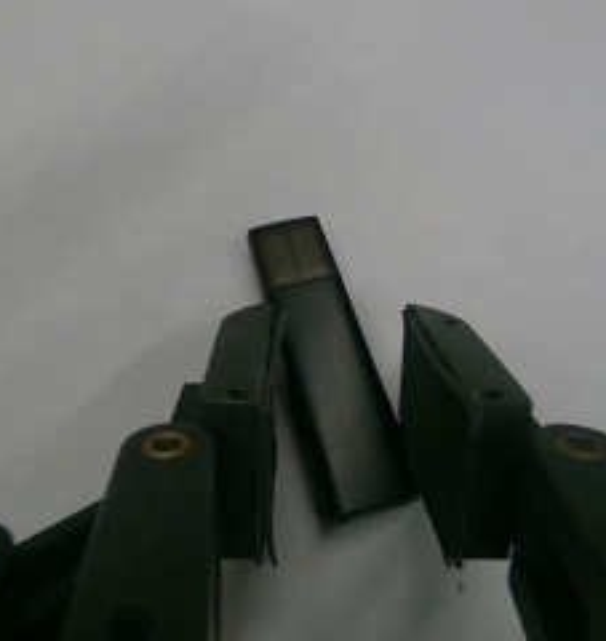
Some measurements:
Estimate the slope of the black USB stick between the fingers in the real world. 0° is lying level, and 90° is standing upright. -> 2 degrees.
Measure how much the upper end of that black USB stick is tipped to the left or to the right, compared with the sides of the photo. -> 16 degrees to the left.
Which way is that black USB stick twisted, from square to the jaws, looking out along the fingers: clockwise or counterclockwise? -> Counterclockwise.
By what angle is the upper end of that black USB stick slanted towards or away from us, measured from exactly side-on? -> 22 degrees away from us.
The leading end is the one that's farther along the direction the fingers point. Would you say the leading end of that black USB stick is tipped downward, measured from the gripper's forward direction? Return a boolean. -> False
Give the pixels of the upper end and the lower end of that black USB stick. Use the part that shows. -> (286, 218) and (373, 513)
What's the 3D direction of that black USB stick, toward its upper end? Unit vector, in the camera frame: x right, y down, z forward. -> x=-0.25, y=-0.87, z=0.42
